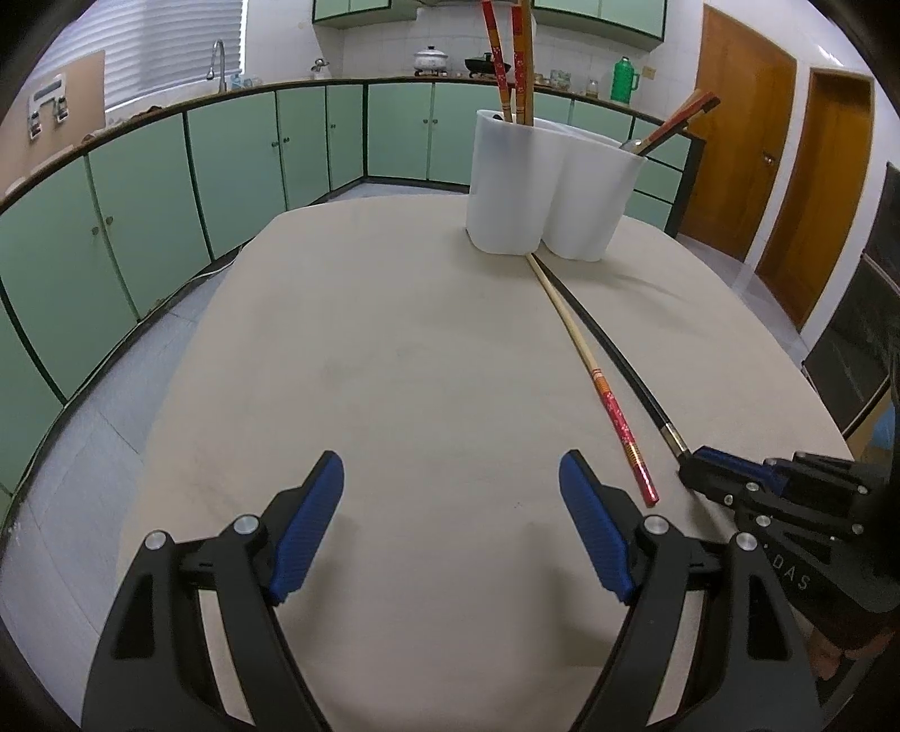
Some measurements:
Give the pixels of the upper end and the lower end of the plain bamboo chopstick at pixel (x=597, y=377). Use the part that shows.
(x=528, y=253) and (x=653, y=505)
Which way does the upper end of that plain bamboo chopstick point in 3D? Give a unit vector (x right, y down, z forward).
[-0.11, -0.71, 0.69]
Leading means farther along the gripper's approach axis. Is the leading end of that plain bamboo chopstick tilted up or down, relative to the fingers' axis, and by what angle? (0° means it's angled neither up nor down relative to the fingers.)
up by 31 degrees
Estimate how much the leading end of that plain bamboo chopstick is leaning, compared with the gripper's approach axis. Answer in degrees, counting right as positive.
-7
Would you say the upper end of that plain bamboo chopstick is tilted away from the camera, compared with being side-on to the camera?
yes
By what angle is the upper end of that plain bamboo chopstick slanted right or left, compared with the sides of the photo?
left by 26 degrees
